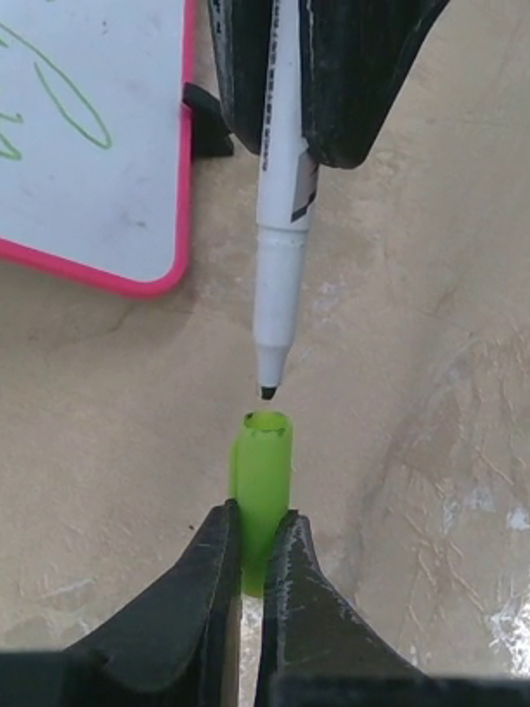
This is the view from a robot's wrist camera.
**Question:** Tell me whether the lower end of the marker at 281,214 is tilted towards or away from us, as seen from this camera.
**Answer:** away

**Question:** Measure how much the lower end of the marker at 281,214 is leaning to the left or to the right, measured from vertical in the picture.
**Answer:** 2 degrees left

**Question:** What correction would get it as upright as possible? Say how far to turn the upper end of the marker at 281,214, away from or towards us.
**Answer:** turn it 37 degrees towards us

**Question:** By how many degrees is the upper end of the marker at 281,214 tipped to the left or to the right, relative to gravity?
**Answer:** 7 degrees right

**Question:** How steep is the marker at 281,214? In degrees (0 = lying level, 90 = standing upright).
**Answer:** 53 degrees

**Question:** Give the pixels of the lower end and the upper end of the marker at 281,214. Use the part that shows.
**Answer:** 274,399 and 289,0

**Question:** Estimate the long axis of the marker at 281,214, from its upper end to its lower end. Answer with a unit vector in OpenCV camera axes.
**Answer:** x=-0.03, y=0.94, z=0.34

